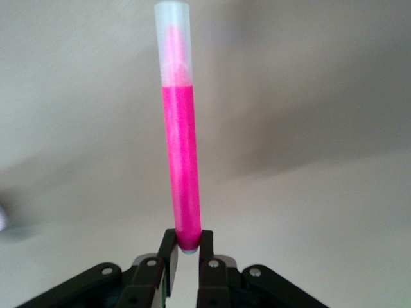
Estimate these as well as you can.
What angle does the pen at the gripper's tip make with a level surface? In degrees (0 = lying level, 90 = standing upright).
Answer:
12°.
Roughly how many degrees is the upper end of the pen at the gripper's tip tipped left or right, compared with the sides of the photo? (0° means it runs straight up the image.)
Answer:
5° left.
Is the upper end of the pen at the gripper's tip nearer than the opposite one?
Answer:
Yep.
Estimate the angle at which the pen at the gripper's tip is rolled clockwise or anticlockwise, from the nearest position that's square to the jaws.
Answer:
2° anticlockwise.
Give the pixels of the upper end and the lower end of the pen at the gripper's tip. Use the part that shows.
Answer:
(169,0) and (189,253)
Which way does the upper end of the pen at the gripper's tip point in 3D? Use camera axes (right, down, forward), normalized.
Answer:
x=-0.04, y=-0.94, z=-0.33
